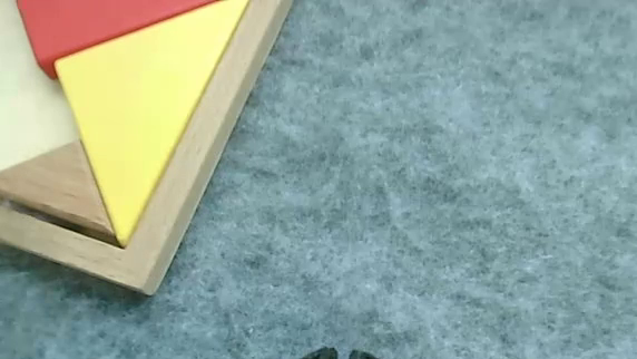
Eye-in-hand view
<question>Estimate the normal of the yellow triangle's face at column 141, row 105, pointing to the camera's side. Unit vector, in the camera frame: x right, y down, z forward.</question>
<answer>x=-0.07, y=-0.43, z=-0.90</answer>
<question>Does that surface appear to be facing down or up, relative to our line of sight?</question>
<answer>up</answer>
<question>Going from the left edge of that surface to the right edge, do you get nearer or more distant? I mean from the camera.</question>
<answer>nearer</answer>
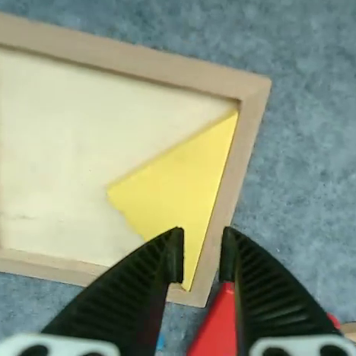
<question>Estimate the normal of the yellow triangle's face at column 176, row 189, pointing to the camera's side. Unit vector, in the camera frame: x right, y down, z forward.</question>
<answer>x=-0.07, y=0.44, z=-0.90</answer>
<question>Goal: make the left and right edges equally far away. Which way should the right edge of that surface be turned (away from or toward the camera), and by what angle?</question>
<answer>turn it away from the camera by 5 degrees</answer>
